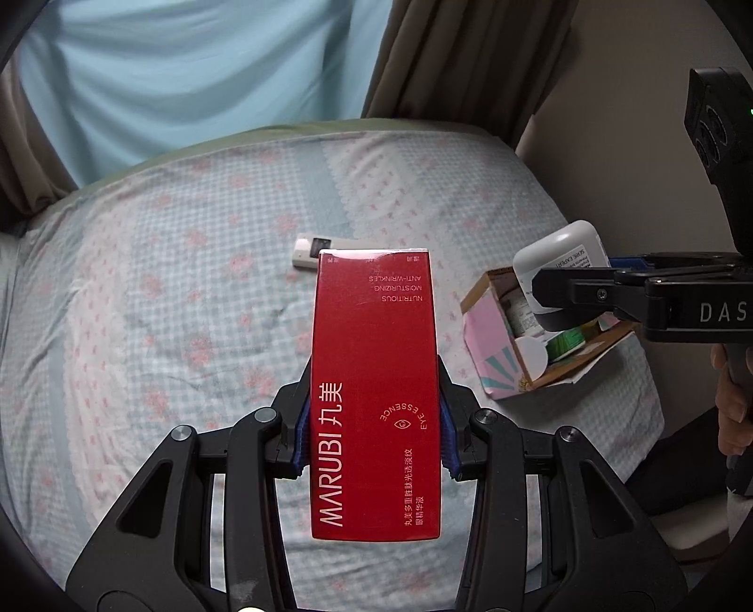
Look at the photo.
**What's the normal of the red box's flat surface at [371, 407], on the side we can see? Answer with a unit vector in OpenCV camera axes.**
(0.02, -0.33, -0.94)

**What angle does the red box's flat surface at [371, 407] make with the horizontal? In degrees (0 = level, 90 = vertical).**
10°

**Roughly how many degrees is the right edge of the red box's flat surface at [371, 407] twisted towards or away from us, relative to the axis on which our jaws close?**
0°

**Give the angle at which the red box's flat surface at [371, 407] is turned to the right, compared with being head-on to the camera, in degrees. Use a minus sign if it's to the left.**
0

